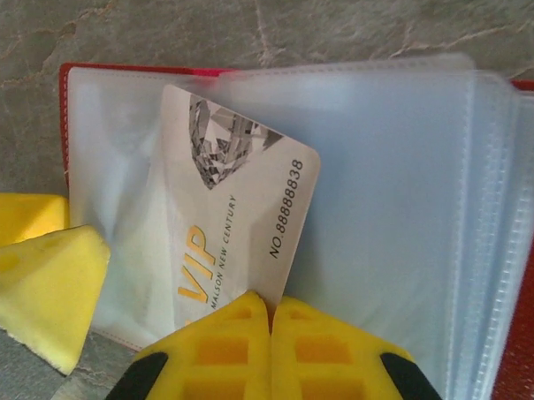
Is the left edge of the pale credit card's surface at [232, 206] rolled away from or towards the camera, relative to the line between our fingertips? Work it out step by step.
Normal (right, down, forward): x=-0.56, y=0.22, z=-0.80
Line between the fingertips: x=1.00, y=0.00, z=-0.02
Result: away from the camera
